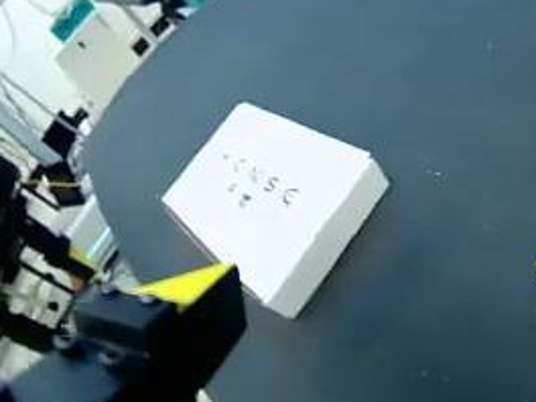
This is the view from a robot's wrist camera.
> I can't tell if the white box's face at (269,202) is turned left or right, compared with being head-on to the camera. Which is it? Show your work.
Normal (right, down, forward): [-0.56, -0.49, -0.67]
Result: left
